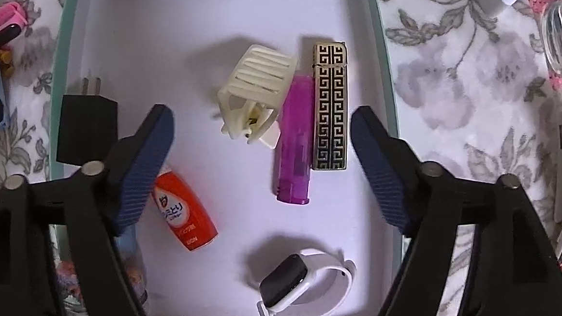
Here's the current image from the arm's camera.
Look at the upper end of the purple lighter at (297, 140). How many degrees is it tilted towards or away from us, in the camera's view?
Towards by 1 degree
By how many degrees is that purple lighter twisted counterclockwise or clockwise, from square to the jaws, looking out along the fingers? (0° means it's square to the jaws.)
CW by 7 degrees
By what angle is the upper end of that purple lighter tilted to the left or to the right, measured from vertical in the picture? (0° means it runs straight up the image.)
Right by 5 degrees
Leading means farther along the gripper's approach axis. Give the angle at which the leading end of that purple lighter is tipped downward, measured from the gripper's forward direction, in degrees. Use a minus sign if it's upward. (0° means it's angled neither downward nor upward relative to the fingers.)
-55
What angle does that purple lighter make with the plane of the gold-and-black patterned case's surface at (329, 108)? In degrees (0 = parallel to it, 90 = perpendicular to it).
0 degrees
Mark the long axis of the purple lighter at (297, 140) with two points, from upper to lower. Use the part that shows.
(302, 75) and (290, 203)
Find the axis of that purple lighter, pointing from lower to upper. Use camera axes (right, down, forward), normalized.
x=0.09, y=-0.99, z=-0.08
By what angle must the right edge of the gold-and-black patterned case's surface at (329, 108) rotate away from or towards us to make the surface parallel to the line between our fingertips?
Turn it away from us by 6 degrees
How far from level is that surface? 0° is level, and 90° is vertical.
1 degree
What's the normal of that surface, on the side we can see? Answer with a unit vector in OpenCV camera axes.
x=-0.03, y=0.09, z=-1.00
